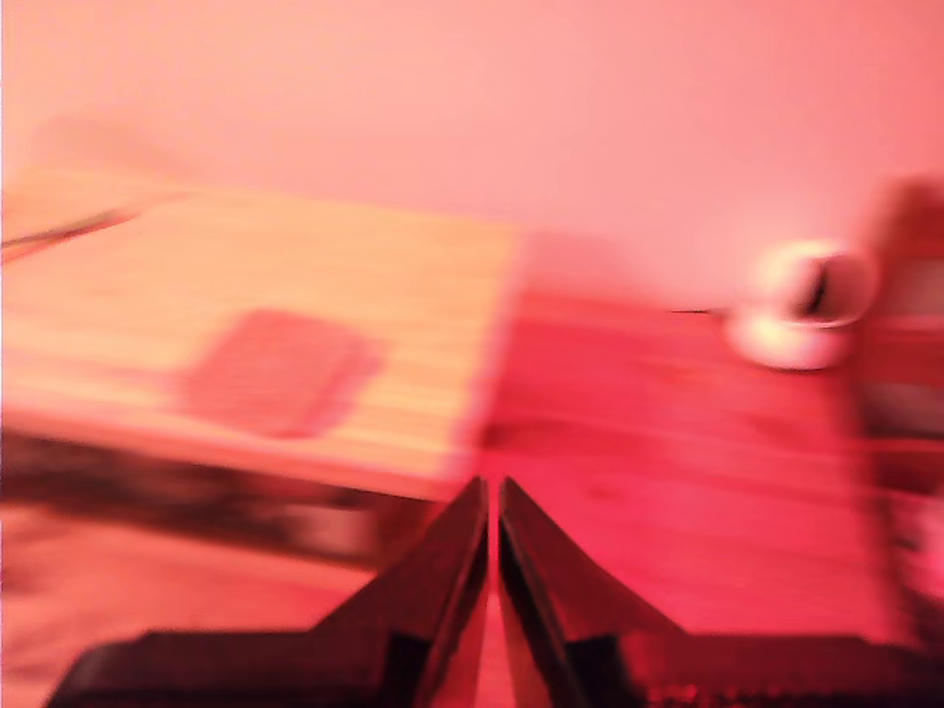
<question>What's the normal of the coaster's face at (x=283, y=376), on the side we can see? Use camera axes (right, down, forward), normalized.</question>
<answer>x=0.01, y=-0.76, z=-0.65</answer>
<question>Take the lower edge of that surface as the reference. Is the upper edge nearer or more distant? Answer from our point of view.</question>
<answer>More distant</answer>
